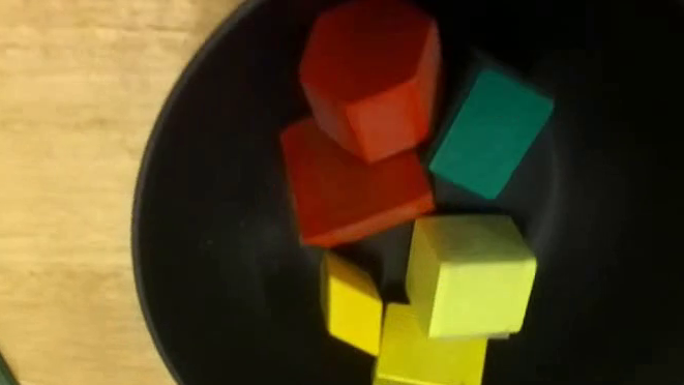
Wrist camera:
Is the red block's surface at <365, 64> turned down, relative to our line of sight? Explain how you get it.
Normal (right, down, forward): (-0.21, -0.57, -0.79)
Result: no
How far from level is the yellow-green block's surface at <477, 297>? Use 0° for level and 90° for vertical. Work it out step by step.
Normal (right, down, forward): (0.07, 0.44, -0.90)
Up: (0.03, 0.34, -0.94)
Result: 7 degrees
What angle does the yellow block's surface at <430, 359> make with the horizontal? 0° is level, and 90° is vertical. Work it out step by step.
Normal (right, down, forward): (0.04, -0.58, -0.81)
Up: (0.03, 0.34, -0.94)
Result: 55 degrees
